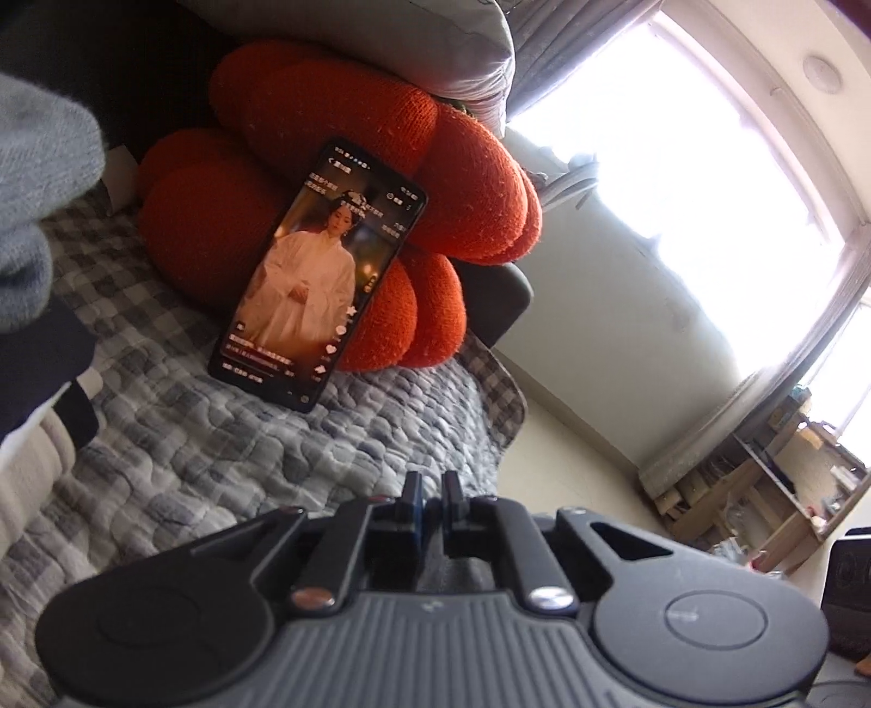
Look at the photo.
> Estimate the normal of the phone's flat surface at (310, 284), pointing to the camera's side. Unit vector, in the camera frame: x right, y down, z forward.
x=0.41, y=0.26, z=-0.87
